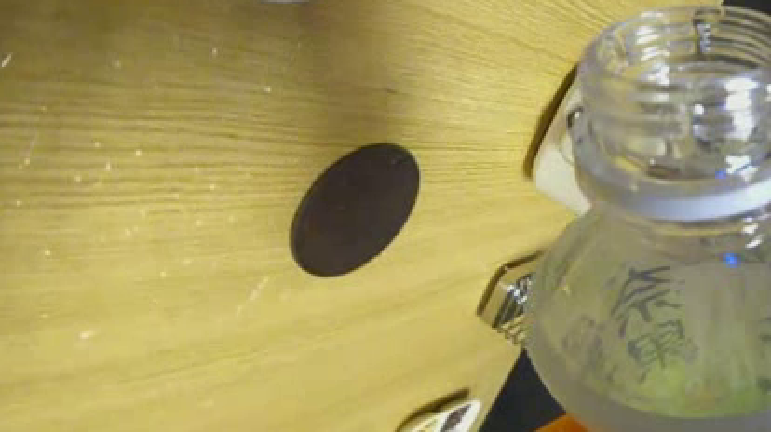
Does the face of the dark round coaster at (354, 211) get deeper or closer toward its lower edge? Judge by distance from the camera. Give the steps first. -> Normal (right, down, forward): (0.64, 0.56, -0.52)
Result: Deeper.
